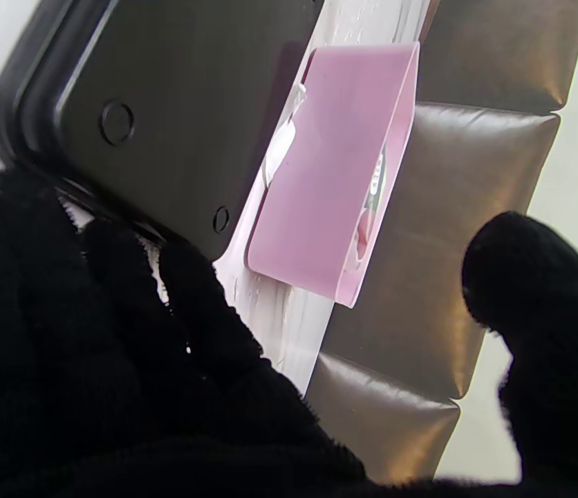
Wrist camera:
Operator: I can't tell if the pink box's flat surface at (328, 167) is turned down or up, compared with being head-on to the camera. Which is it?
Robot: up
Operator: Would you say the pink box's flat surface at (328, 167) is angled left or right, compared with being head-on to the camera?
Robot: left
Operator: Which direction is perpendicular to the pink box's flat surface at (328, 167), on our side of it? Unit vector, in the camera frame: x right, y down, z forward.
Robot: [-0.32, -0.19, -0.93]
